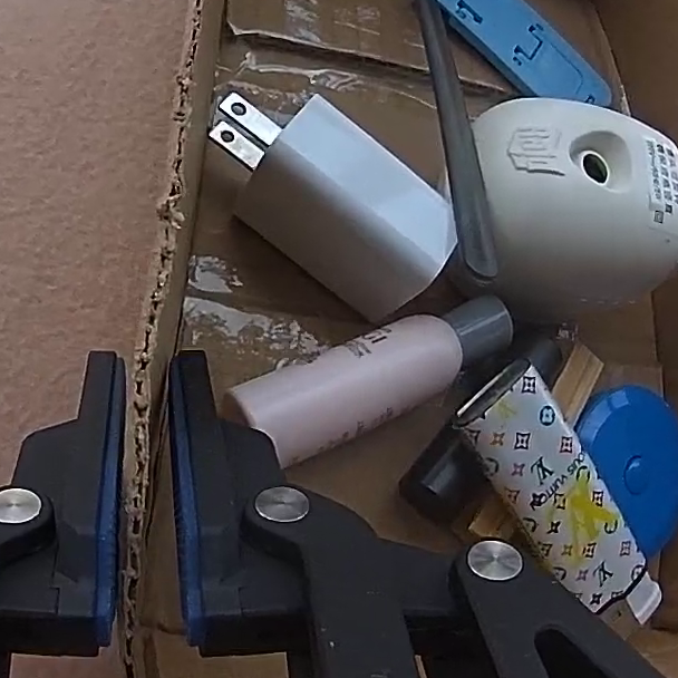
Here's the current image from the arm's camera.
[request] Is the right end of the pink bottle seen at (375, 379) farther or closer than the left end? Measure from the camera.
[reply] Farther.
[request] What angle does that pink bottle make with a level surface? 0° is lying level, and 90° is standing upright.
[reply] 3 deg.
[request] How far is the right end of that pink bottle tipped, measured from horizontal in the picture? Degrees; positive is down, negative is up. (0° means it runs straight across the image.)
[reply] -24
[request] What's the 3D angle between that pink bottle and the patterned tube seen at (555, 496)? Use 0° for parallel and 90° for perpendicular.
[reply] 72 deg.
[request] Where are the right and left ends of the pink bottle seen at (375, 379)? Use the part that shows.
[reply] (509, 314) and (236, 436)
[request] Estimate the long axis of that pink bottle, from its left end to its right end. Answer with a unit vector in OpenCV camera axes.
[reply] (0.82, -0.32, 0.47)
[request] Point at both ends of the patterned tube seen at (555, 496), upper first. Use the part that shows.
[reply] (481, 387) and (623, 607)
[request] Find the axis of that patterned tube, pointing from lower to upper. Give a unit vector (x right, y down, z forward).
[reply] (-0.60, -0.79, -0.13)
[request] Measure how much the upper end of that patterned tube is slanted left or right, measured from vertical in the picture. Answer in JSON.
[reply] {"direction": "left", "degrees": 33}
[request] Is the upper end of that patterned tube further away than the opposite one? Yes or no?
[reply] No.
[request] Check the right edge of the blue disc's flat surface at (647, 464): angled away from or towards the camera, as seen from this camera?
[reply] Away.
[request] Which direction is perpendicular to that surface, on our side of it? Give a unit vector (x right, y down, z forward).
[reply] (0.34, -0.24, -0.91)
